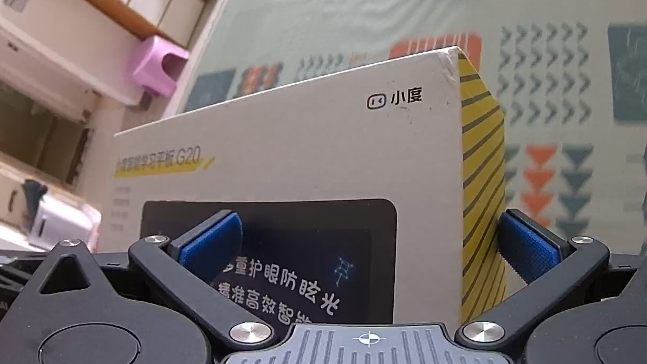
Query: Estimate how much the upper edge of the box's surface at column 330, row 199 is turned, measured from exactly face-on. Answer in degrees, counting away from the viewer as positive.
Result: 7
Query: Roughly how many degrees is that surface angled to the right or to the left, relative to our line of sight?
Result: left by 35 deg
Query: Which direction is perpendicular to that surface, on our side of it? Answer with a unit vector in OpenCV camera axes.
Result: x=-0.58, y=-0.13, z=-0.80
